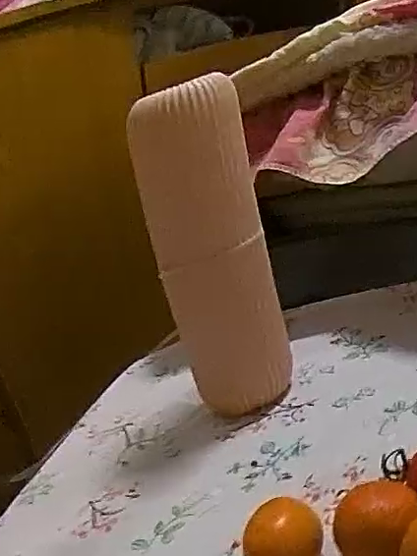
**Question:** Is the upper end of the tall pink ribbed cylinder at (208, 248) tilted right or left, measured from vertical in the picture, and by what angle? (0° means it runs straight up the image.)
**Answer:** 13 degrees left

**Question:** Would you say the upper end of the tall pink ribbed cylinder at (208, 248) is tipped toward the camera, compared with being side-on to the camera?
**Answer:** yes

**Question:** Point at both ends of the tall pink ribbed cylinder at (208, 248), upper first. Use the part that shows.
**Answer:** (178, 84) and (253, 413)

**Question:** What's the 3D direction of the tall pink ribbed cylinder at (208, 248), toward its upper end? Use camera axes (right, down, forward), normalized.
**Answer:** [-0.30, -0.92, -0.27]

